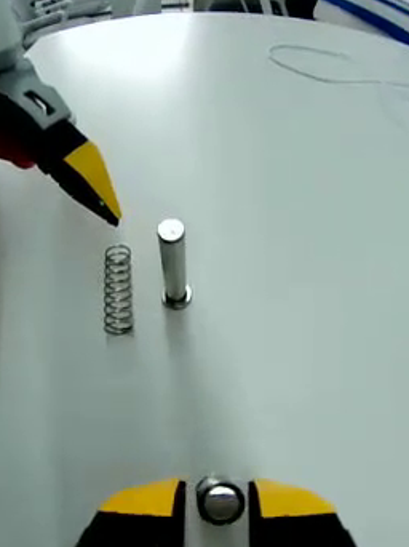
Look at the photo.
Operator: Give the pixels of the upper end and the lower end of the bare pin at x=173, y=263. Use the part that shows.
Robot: x=169, y=218 and x=178, y=309
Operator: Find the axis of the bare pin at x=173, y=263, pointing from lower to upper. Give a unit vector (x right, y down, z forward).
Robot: [0.02, -0.54, -0.84]
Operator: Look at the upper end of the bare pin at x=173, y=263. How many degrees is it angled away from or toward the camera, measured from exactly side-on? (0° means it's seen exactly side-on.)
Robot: toward by 57°
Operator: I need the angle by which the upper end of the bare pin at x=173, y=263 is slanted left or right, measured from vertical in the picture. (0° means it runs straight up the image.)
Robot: left by 5°
